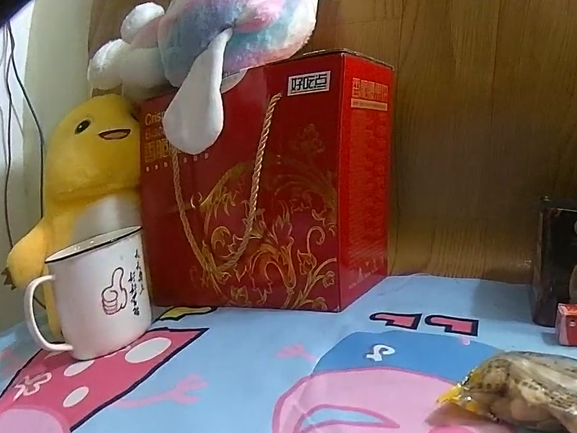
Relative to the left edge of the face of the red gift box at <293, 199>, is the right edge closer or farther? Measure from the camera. Closer.
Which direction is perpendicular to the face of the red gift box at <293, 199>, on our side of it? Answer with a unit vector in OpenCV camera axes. x=-0.49, y=0.16, z=-0.85
